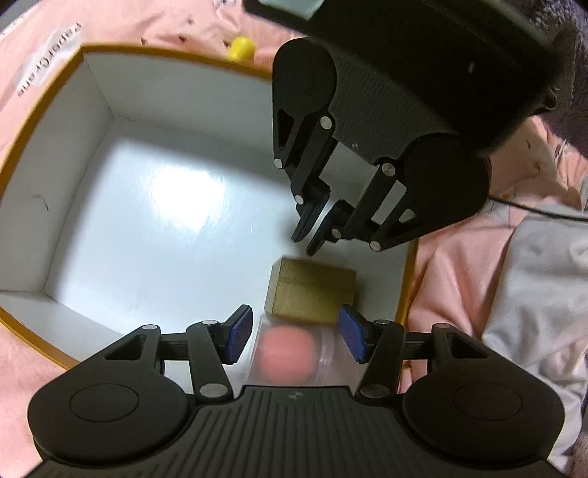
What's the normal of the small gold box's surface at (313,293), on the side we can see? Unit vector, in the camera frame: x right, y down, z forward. [0.16, -0.22, -0.96]
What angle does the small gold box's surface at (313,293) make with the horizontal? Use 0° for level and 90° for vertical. 1 degree
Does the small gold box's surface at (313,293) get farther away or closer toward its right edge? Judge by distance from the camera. farther away
